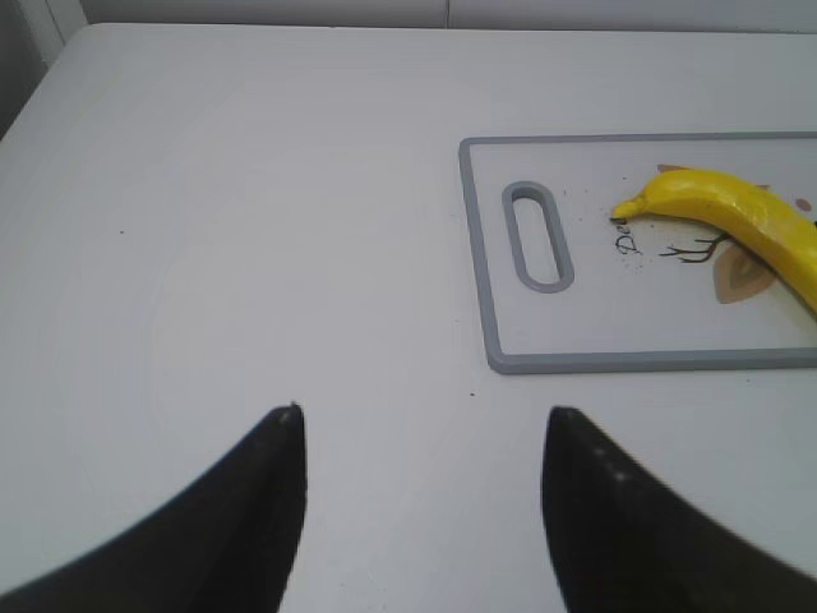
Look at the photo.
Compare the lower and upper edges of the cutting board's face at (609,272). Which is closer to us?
lower
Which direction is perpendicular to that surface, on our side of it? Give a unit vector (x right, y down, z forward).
x=0.01, y=-0.61, z=-0.79
